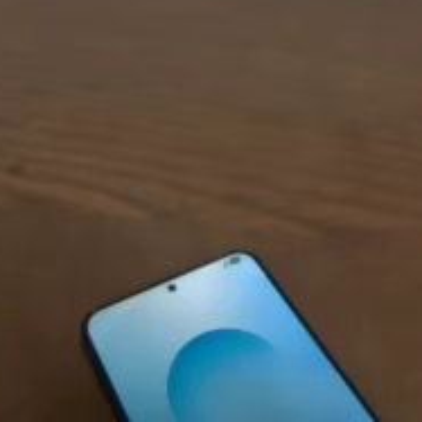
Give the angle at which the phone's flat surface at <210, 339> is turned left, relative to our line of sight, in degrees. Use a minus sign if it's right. -4
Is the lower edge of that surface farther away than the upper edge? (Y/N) N
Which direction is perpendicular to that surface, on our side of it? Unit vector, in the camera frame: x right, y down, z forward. [0.05, -0.67, -0.74]
